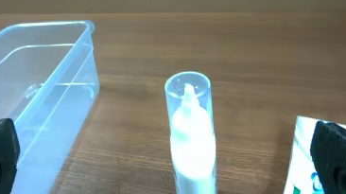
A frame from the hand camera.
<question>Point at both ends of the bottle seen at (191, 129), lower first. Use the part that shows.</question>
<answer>(192, 193) and (189, 72)</answer>
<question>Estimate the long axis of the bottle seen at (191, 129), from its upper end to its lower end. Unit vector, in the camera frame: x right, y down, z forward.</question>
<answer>x=0.03, y=0.95, z=0.31</answer>
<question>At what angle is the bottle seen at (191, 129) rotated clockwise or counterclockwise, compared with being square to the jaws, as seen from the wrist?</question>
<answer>Counterclockwise by 2 degrees.</answer>
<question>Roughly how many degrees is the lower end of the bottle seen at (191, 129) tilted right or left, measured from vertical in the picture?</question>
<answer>Right by 1 degree.</answer>
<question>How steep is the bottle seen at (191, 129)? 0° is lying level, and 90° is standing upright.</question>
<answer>69 degrees.</answer>
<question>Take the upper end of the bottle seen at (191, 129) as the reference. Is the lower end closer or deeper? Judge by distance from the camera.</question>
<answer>Deeper.</answer>
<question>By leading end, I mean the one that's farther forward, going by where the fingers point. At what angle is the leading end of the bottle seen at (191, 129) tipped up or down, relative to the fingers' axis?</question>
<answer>Up by 70 degrees.</answer>
